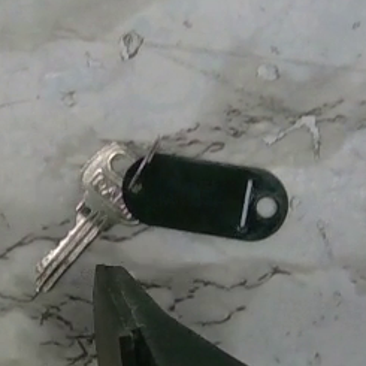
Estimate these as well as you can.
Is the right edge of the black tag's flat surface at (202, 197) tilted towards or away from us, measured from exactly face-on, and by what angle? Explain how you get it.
Normal (right, down, forward): (0.02, 0.01, -1.00)
Result: away by 3°

